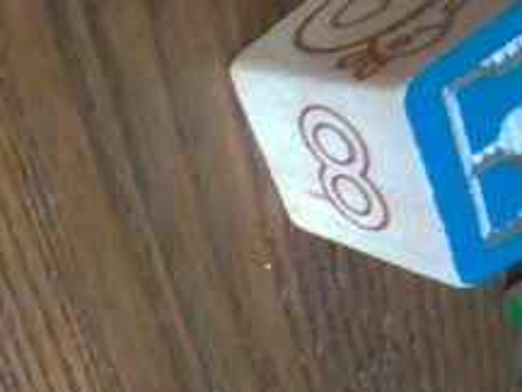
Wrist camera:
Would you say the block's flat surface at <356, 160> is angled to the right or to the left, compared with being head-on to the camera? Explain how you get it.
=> Normal (right, down, forward): (-0.75, 0.56, -0.35)
Result: left
